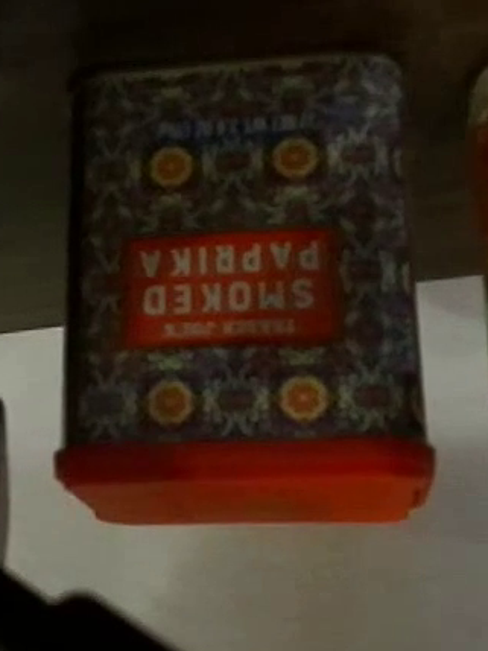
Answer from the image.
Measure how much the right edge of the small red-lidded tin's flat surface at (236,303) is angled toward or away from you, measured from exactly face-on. toward me by 4°
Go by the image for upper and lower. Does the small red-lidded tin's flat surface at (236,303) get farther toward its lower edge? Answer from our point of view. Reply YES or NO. NO
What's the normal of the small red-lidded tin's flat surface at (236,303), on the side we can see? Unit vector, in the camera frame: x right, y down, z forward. x=-0.07, y=-0.32, z=-0.94
